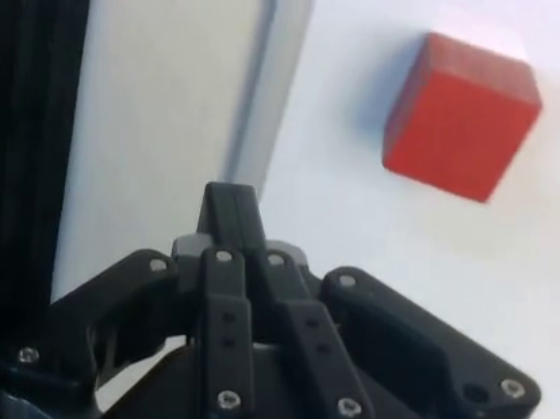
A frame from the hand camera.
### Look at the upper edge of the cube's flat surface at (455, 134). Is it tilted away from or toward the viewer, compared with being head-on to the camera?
toward the viewer

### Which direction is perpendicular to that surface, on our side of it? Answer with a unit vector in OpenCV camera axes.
x=-0.09, y=0.45, z=-0.89

